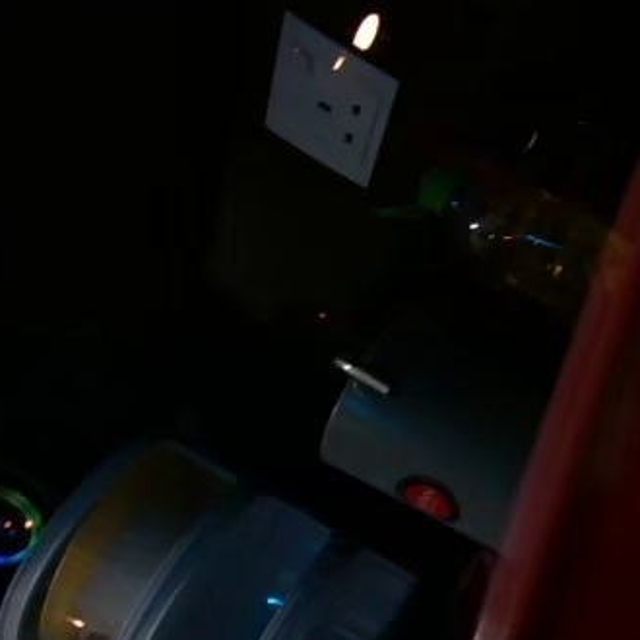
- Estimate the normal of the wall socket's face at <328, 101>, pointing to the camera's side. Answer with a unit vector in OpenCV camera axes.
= [-0.52, 0.48, -0.70]
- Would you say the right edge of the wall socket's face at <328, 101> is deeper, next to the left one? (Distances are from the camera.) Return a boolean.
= false
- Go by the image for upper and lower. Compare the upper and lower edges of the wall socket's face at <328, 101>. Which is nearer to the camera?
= upper
